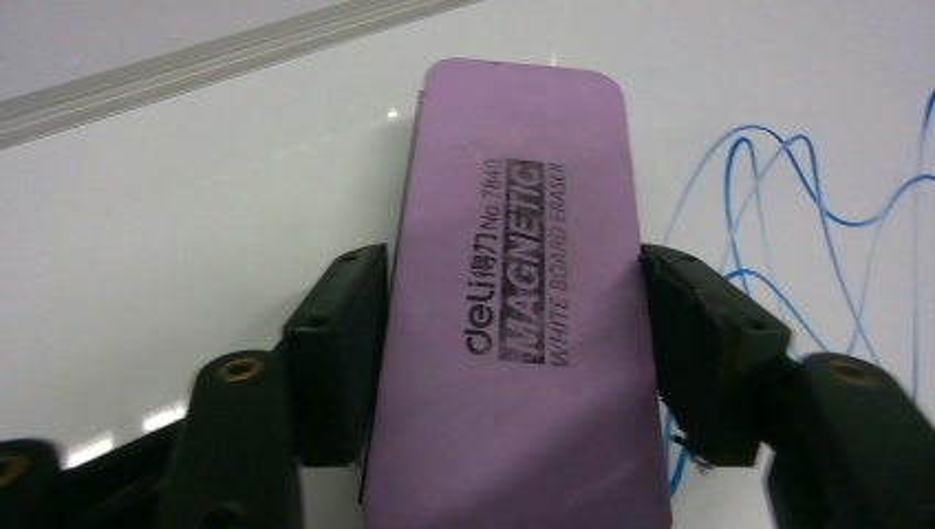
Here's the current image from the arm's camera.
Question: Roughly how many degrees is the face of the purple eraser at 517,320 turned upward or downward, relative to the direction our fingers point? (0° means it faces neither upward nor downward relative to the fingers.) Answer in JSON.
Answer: {"direction": "up", "degrees": 41}

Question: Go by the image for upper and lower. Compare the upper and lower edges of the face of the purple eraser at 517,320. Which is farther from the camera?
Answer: upper

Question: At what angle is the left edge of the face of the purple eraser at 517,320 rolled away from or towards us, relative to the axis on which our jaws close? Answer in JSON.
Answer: {"direction": "towards", "degrees": 3}

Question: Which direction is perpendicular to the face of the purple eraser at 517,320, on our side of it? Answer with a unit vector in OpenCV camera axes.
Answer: [0.06, -0.38, -0.92]

